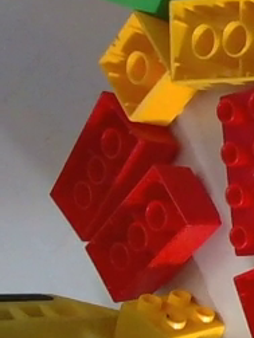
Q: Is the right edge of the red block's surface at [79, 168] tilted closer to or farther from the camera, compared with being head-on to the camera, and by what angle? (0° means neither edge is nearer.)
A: 58° closer to the camera
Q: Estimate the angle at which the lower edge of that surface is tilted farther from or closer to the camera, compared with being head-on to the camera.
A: 3° closer to the camera
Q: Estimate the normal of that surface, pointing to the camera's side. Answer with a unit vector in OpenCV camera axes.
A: x=-0.81, y=-0.04, z=-0.58
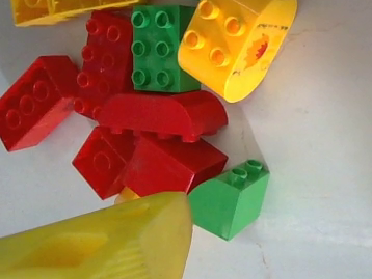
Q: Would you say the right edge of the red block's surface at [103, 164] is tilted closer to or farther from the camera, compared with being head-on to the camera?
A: closer to the camera
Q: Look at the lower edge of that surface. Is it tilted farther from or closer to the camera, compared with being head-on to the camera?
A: farther from the camera
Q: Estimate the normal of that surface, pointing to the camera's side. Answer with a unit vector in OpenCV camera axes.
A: x=-0.62, y=0.16, z=-0.77
